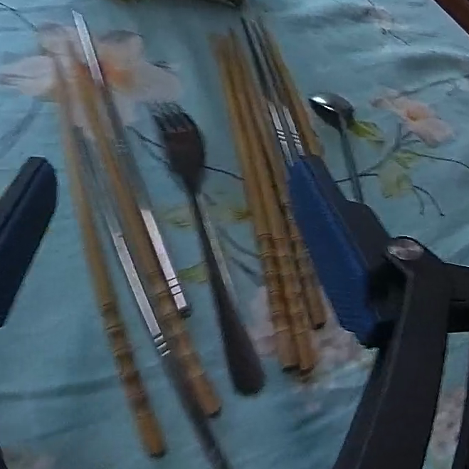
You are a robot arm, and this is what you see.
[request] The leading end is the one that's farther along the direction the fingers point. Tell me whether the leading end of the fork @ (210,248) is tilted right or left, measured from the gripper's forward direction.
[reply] left
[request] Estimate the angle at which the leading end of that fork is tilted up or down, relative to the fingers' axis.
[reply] up by 26°
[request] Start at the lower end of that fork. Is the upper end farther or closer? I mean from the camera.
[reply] farther
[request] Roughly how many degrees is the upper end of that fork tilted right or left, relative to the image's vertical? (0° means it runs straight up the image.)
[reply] left by 15°
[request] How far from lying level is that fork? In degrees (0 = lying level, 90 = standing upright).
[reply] 0°
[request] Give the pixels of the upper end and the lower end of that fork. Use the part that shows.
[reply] (171,99) and (250,394)
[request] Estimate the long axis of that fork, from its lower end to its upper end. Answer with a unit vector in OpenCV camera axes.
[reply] x=-0.27, y=-0.89, z=0.37
